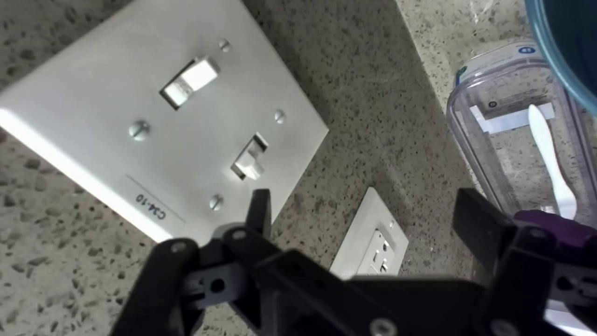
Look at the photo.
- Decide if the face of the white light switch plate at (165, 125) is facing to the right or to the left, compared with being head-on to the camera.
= Right
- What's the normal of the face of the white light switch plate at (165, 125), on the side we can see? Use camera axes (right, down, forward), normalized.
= [0.71, -0.05, -0.70]
